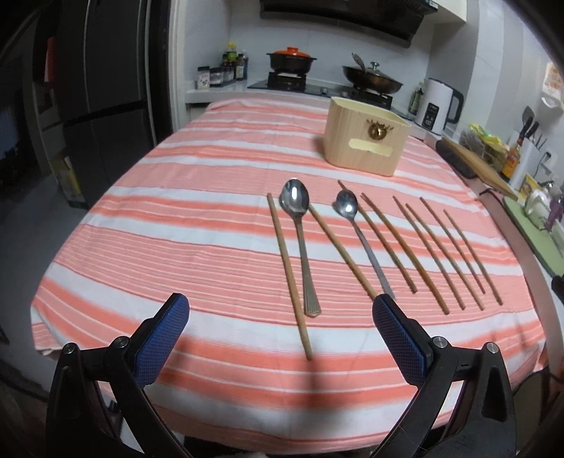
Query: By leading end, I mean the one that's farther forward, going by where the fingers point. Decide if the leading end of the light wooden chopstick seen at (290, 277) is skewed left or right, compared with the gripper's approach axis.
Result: Left
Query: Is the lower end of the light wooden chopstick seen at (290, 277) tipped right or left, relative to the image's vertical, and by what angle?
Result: 14 degrees right
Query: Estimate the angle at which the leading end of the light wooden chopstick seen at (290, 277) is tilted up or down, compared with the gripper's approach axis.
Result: 30 degrees up
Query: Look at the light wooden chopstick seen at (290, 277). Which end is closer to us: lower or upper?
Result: Lower
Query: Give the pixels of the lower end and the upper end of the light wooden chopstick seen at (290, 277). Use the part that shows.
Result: (310, 360) and (269, 193)
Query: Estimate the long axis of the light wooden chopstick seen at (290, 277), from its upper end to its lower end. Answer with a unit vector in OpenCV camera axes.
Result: x=0.18, y=0.69, z=-0.70
